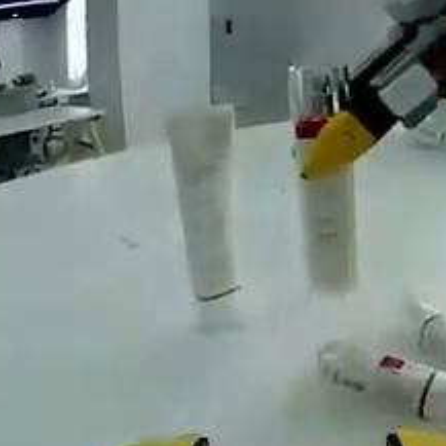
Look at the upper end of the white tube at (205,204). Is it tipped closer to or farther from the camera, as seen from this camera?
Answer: closer
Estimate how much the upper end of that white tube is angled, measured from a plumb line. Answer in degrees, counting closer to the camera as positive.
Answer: -3
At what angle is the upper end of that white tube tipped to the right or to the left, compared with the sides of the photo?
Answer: 5 deg left
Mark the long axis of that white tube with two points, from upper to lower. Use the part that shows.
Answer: (197,107) and (215,300)
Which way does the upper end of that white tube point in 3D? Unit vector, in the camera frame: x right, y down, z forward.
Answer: (-0.08, -0.94, -0.32)
